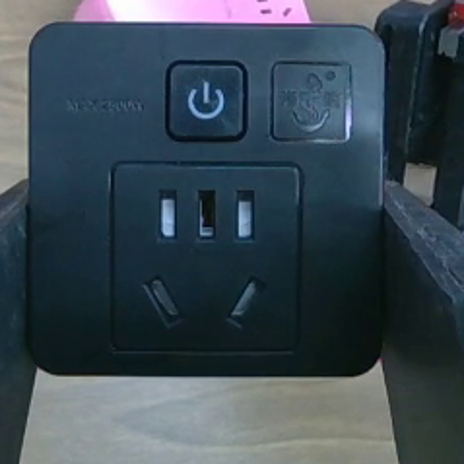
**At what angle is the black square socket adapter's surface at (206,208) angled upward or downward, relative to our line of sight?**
down by 5 deg

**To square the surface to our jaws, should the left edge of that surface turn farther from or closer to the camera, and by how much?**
turn it farther from the camera by 2 deg

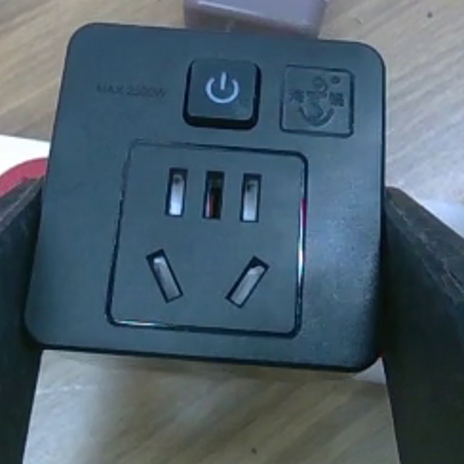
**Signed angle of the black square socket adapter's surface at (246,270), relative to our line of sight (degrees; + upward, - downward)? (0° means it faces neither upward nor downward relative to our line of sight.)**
9

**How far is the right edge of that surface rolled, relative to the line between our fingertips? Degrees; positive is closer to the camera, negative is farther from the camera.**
-1

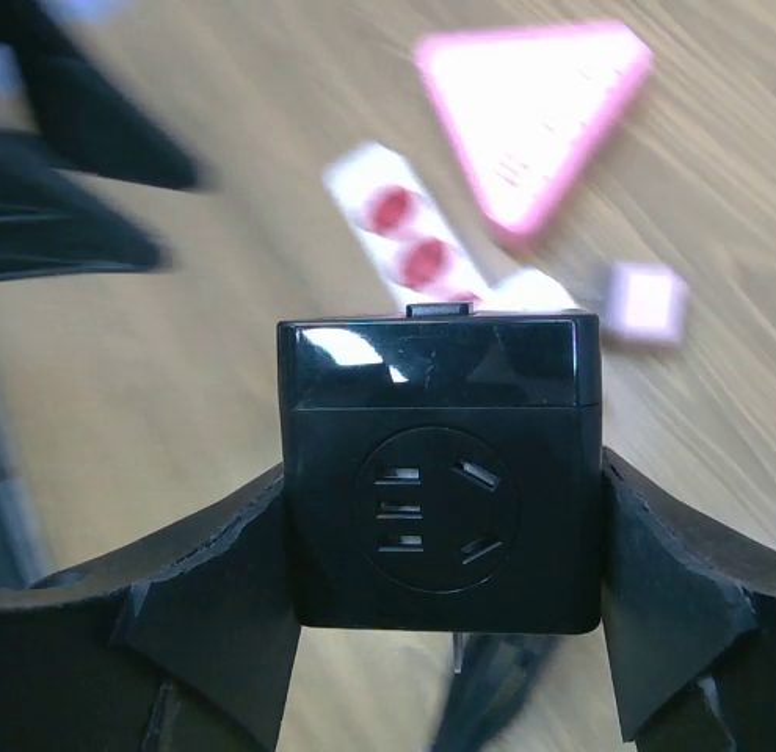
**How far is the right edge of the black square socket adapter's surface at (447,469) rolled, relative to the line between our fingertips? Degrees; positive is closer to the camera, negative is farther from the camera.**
5

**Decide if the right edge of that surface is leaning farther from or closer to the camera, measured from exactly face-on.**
closer

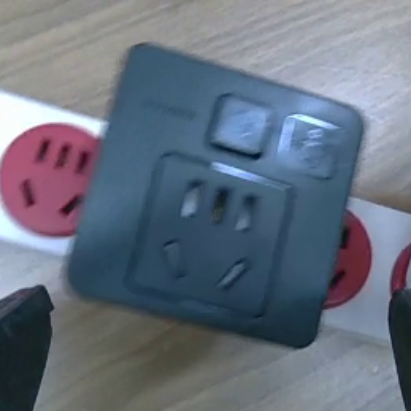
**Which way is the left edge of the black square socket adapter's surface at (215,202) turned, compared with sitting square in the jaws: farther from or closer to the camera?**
closer

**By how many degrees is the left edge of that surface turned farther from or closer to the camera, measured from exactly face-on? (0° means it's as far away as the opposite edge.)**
closer by 6 deg

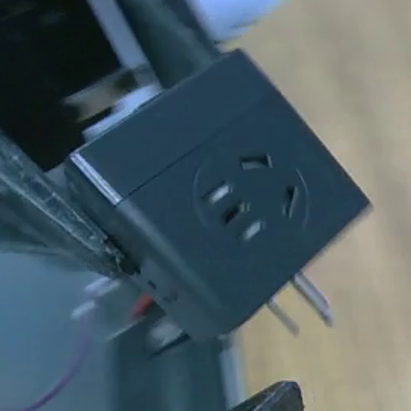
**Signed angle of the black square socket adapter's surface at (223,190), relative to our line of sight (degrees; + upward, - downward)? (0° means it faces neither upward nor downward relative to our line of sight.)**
18

